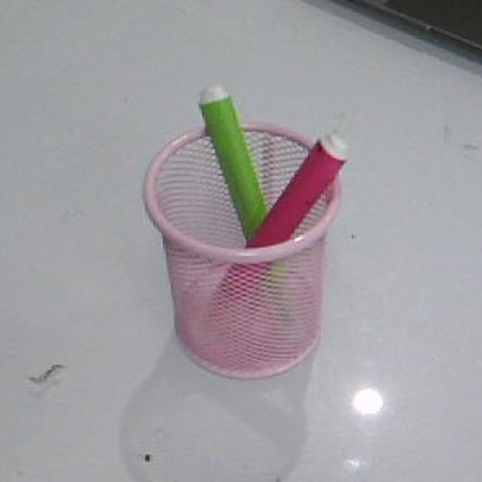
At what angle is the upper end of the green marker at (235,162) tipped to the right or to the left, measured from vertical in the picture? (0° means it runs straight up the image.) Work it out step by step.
Ends: upper (209,86); lower (260,234)
Result: 19° left
